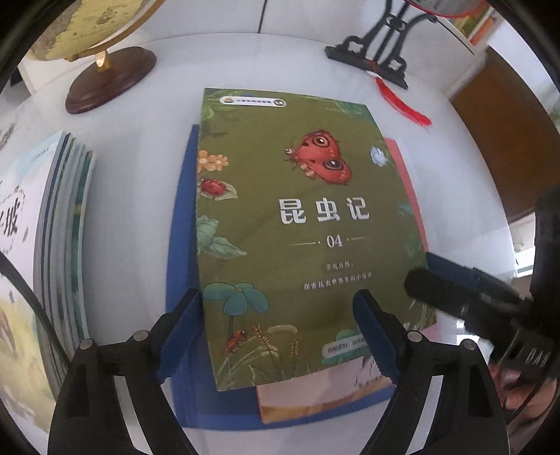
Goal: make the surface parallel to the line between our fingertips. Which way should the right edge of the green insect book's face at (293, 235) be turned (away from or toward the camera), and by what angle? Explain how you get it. Normal (right, down, forward): (0.21, -0.32, -0.92)
Line between the fingertips: (1.00, 0.01, 0.02)
Result: Turn it toward the camera by 11°
